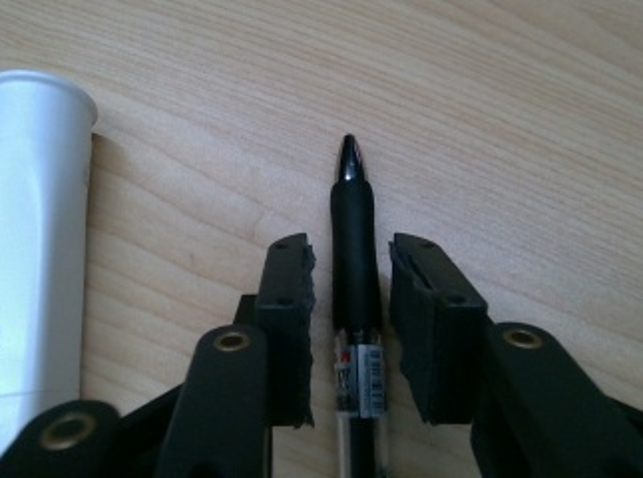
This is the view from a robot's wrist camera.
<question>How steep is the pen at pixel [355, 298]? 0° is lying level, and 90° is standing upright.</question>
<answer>0°.</answer>
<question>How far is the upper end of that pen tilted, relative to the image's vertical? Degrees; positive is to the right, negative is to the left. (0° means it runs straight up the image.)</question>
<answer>-3</answer>
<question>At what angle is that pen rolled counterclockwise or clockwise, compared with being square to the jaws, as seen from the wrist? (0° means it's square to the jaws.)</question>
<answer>Counterclockwise by 1°.</answer>
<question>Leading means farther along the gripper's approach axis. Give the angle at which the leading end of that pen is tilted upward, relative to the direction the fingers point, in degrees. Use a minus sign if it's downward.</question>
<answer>52</answer>
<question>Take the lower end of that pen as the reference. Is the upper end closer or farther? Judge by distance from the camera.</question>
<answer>Farther.</answer>
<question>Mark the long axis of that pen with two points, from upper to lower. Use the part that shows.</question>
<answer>[348, 136] and [363, 477]</answer>
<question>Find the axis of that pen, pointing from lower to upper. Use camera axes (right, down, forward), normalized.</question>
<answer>[-0.02, -0.94, 0.35]</answer>
